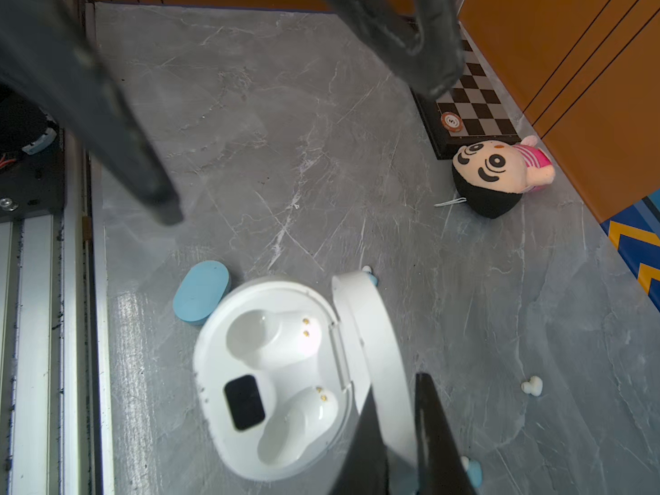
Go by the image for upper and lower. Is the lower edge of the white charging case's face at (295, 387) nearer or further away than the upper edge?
Further away.
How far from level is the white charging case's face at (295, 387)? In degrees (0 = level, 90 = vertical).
30°.
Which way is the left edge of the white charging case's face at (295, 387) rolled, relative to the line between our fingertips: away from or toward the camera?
Toward the camera.
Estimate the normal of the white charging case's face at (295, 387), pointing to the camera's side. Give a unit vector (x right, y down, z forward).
x=0.19, y=0.09, z=-0.98
